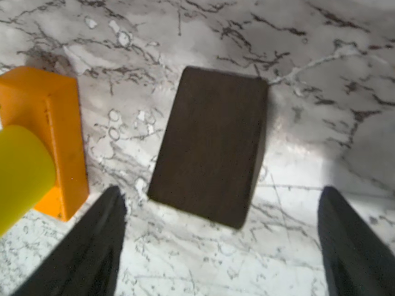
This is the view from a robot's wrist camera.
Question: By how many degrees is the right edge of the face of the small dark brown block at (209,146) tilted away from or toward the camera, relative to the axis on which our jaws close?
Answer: toward by 14 deg

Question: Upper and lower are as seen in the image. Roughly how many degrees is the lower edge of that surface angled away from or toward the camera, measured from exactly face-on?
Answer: toward by 8 deg

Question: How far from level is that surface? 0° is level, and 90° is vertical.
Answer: 44 deg

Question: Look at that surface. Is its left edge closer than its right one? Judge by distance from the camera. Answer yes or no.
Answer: no

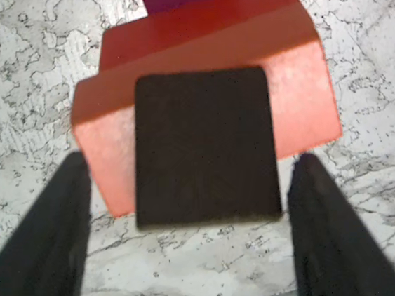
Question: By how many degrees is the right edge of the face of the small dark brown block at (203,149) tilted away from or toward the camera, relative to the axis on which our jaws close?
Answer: toward by 6 deg

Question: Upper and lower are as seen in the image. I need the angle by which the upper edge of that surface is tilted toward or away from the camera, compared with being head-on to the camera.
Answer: away by 4 deg

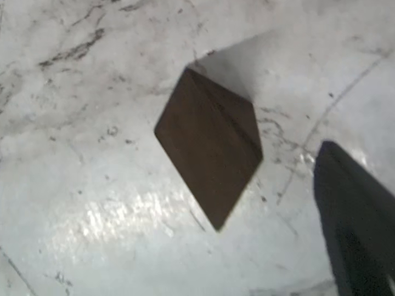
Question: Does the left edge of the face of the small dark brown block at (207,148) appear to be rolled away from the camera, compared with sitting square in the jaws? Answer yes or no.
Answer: yes

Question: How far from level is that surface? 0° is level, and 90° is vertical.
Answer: 45 deg

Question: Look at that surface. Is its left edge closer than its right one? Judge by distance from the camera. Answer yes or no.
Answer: no

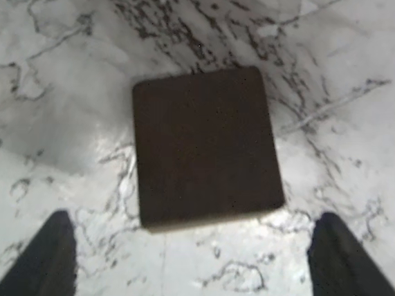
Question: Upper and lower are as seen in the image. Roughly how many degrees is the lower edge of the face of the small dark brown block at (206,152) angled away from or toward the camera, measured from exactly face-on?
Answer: toward by 7 deg

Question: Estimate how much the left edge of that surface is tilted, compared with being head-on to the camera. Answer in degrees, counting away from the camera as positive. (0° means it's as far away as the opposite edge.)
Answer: -5

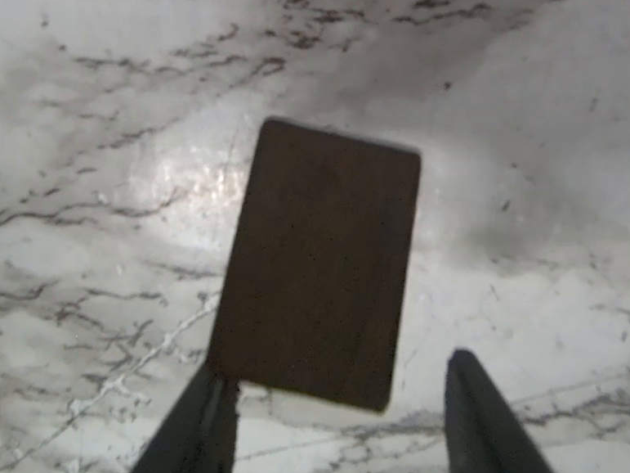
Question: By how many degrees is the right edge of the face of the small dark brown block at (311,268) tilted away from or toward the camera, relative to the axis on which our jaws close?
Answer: away by 2 deg

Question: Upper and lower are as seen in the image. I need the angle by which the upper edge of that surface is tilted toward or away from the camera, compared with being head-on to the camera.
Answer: away by 1 deg

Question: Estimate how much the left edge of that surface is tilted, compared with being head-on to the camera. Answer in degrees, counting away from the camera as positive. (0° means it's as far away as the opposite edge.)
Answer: 1

